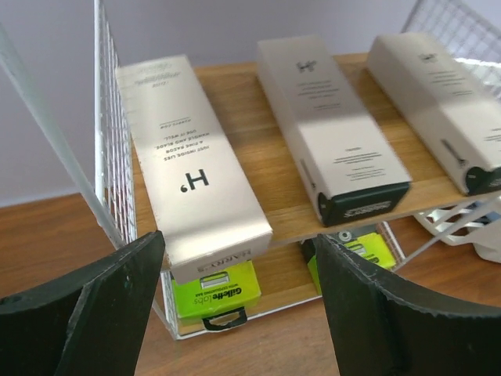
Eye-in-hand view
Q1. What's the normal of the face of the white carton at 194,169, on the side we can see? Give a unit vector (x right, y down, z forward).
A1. [0.08, -0.56, -0.82]

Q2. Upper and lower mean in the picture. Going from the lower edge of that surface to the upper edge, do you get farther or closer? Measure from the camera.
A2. farther

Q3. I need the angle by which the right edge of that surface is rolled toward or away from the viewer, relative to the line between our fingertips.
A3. away from the viewer by 5 degrees

